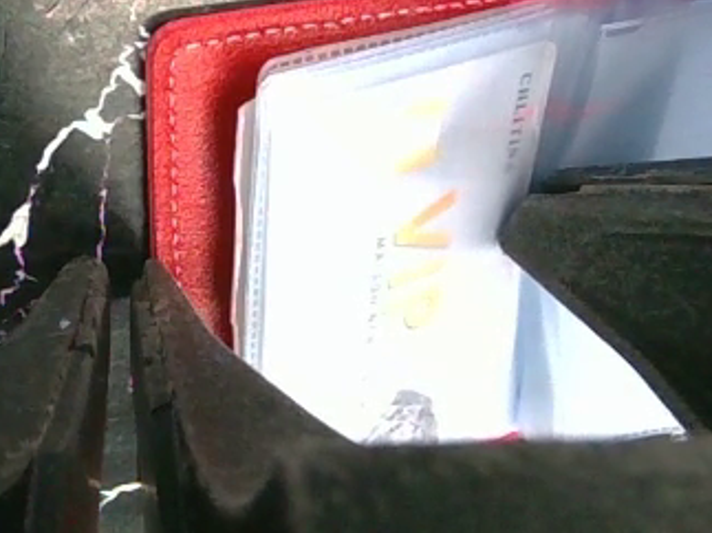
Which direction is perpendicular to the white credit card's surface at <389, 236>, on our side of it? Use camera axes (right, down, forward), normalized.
[0.50, 0.52, -0.69]
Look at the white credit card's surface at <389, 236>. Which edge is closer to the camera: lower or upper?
upper
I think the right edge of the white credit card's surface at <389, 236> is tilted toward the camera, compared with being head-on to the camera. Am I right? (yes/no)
no
